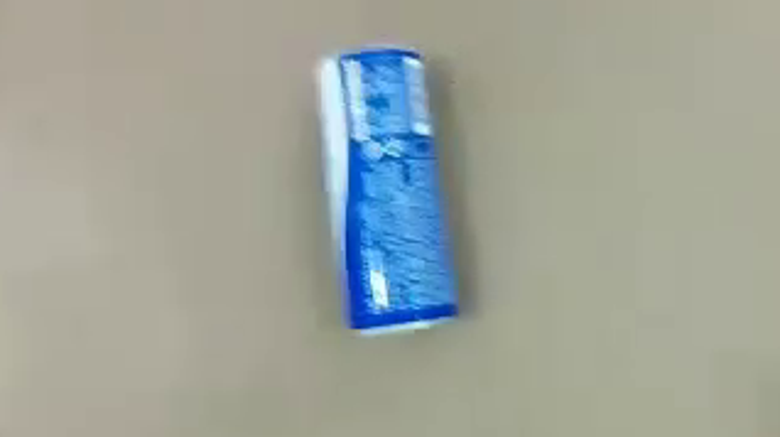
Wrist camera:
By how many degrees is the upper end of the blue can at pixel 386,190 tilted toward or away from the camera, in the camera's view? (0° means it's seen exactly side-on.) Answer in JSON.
{"direction": "away", "degrees": 8}
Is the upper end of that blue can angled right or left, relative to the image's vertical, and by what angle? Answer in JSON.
{"direction": "left", "degrees": 6}
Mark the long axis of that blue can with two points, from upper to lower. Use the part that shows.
372,49 and 402,330
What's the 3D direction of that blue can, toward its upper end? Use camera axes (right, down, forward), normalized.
[-0.11, -0.99, 0.10]
